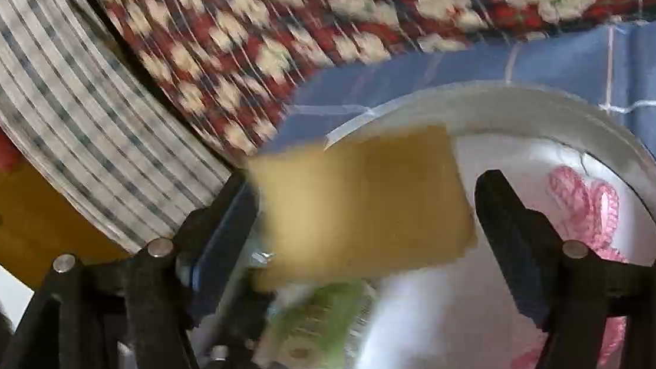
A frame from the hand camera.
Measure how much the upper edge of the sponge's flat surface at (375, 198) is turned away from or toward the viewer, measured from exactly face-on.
22° away
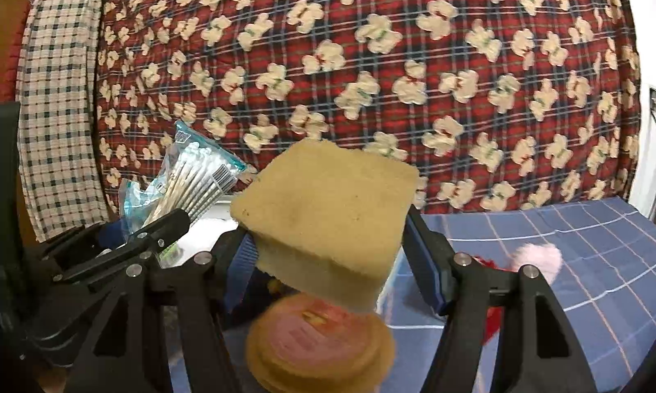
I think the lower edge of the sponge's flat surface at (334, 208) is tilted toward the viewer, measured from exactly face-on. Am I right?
yes
